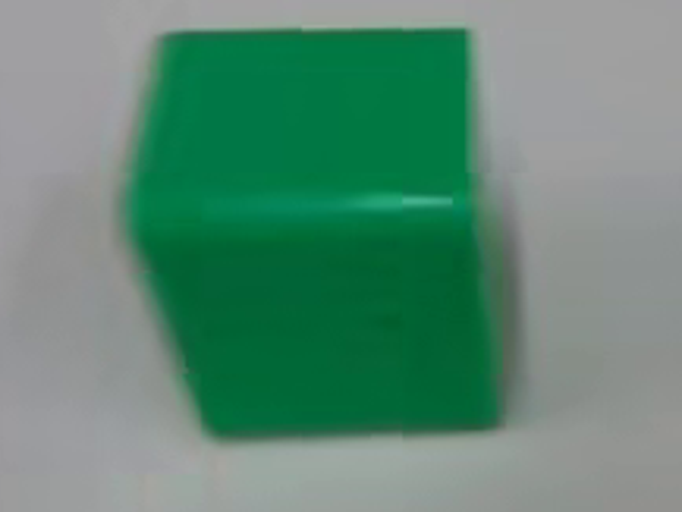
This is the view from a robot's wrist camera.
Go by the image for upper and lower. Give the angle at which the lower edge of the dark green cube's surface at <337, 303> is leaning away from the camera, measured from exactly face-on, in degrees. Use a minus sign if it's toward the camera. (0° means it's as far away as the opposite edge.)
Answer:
40
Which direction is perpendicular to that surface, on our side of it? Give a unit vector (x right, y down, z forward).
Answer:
(-0.10, 0.61, -0.79)
